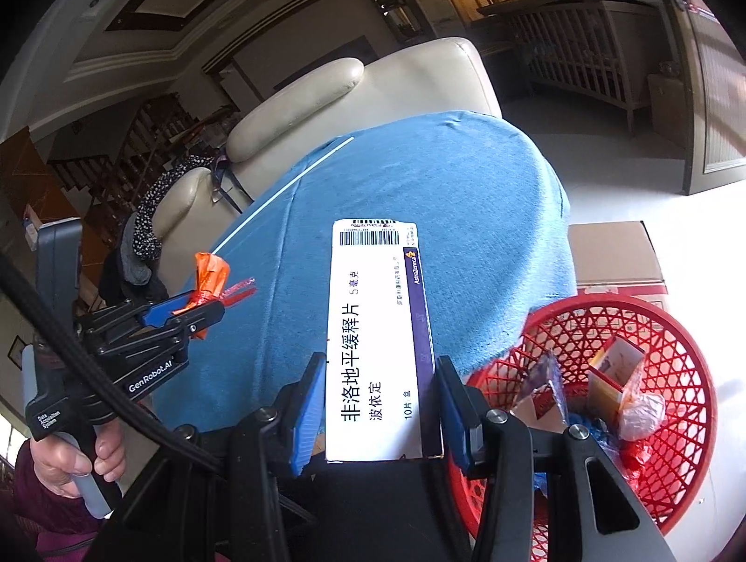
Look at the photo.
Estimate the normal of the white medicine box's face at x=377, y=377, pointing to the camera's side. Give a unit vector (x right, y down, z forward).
x=-0.01, y=-0.57, z=-0.82
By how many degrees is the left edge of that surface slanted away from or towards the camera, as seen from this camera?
0 degrees.
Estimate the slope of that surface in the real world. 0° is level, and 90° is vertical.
30 degrees.
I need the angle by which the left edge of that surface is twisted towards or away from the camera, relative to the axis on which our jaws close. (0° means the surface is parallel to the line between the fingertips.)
0 degrees.
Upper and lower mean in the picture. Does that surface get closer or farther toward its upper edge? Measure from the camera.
Farther.
